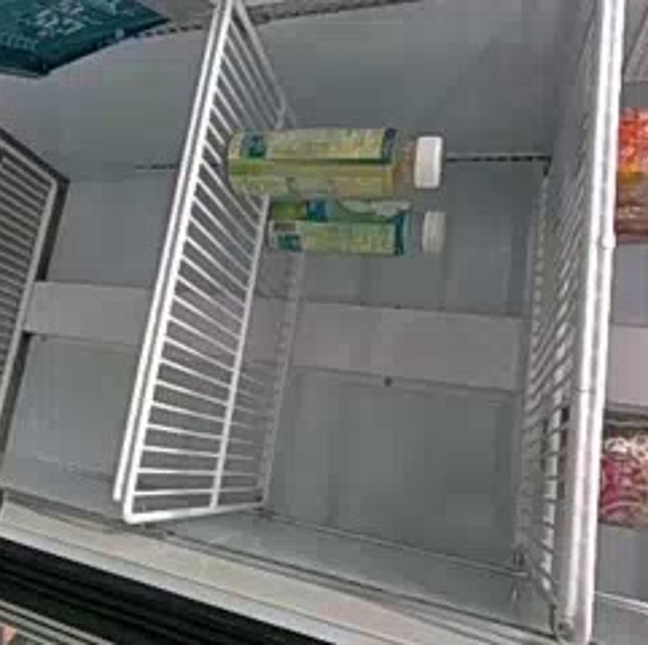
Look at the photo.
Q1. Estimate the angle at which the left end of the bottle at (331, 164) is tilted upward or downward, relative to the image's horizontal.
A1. 1° upward

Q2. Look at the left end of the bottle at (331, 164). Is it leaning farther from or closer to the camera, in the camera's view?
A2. farther from the camera

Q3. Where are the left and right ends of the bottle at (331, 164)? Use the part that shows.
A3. (226, 163) and (441, 166)

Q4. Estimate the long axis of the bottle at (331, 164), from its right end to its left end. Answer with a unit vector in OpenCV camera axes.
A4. x=-0.98, y=-0.11, z=0.18

